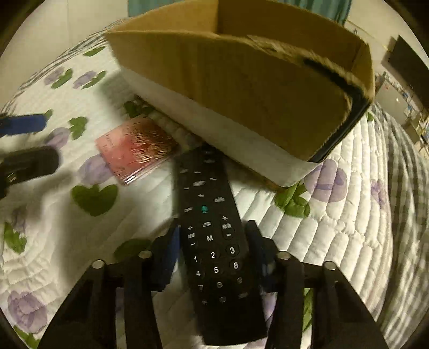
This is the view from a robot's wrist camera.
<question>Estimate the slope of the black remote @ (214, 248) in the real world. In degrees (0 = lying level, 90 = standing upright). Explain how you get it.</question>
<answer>Ends: lower (242, 343); upper (191, 147)
Axis, upper to lower (right, down, forward): x=0.23, y=0.77, z=-0.60
Up: x=0.15, y=-0.47, z=-0.87
Result: 11 degrees</answer>
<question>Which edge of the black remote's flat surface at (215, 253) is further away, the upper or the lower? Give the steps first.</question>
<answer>Normal (right, down, forward): x=-0.12, y=-0.59, z=-0.80
Result: the upper edge</answer>
